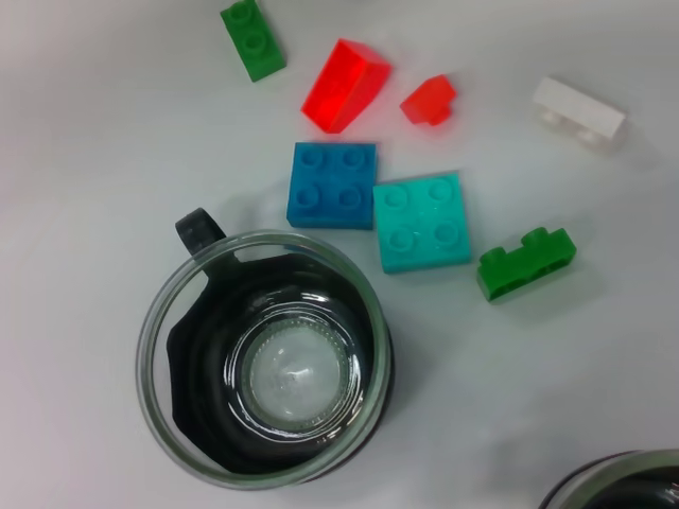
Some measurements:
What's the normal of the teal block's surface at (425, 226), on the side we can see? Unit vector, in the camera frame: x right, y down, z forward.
x=-0.15, y=-0.30, z=-0.94

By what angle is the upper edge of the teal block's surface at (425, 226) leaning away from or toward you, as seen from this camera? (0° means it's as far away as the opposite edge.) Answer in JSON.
{"direction": "away", "degrees": 20}

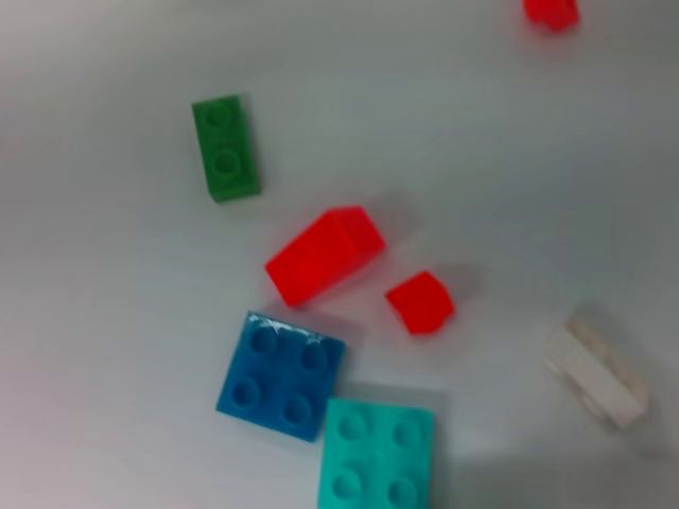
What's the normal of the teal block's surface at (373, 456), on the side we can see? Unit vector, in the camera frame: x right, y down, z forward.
x=0.01, y=-0.22, z=-0.98

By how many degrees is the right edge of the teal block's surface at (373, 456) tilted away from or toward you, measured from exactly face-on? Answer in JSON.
{"direction": "away", "degrees": 3}

